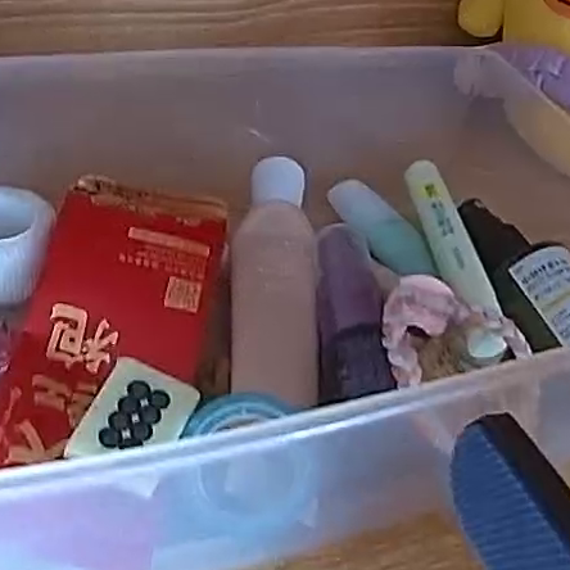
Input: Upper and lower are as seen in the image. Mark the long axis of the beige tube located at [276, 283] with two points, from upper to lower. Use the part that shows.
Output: [273, 155] and [275, 410]
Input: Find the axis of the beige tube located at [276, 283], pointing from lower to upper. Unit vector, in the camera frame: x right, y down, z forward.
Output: [-0.02, -0.72, 0.69]
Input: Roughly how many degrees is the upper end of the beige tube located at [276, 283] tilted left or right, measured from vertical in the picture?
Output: 0 degrees
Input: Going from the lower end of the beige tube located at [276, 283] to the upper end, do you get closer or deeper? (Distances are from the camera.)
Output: deeper
